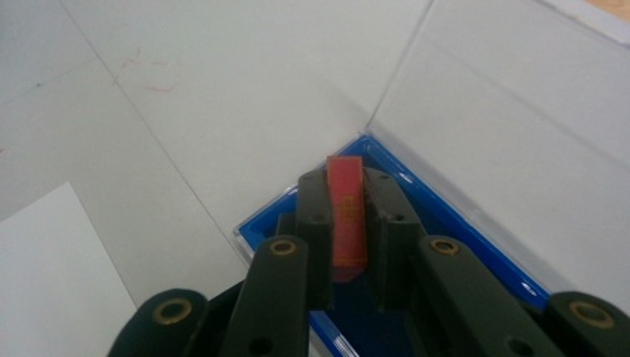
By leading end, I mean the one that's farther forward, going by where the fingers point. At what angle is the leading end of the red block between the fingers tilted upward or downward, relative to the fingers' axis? Up by 42 degrees
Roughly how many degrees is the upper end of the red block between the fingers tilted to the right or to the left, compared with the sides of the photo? Left by 3 degrees
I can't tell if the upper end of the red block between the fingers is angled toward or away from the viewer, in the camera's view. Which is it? Away
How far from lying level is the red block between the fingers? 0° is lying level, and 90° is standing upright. 3 degrees
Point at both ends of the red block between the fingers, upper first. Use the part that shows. <344, 156> and <352, 281>
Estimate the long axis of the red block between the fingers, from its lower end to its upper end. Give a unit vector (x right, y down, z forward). x=-0.01, y=-0.87, z=0.50
